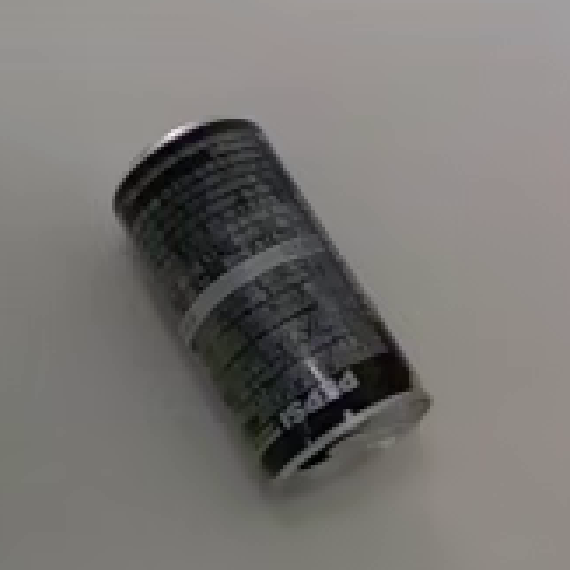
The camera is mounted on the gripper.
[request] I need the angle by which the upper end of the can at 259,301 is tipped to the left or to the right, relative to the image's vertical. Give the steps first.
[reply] Ends: upper 164,140; lower 354,463
Result: left by 31 degrees
